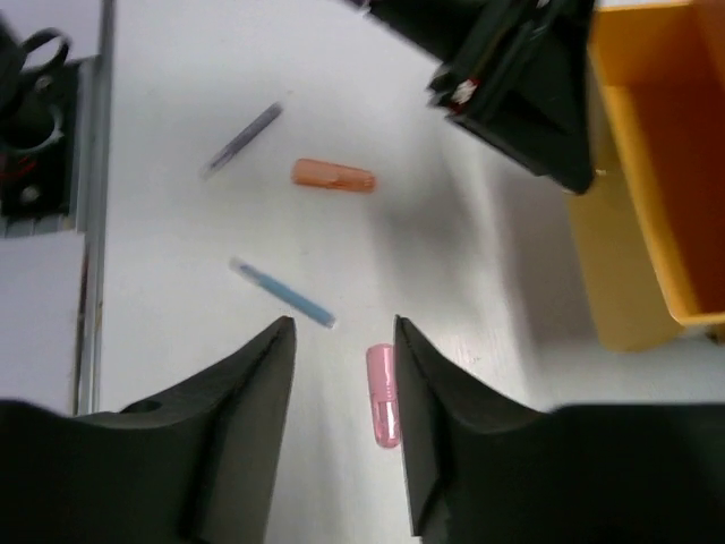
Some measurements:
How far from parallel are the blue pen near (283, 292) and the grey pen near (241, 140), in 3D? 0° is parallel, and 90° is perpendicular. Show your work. Ends: left (230, 261); right (335, 323)
Axis, right to left (right, down, forward): [-0.84, -0.46, 0.27]
Other ends: right (281, 104); left (202, 176)
Other axis, left to right: [0.69, -0.71, 0.16]
Result: 78°
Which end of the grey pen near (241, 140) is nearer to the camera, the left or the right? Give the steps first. Ends: right (281, 104); left (202, 176)
Axis, left to right (right, down, forward): [0.69, -0.71, 0.16]
Result: the left end
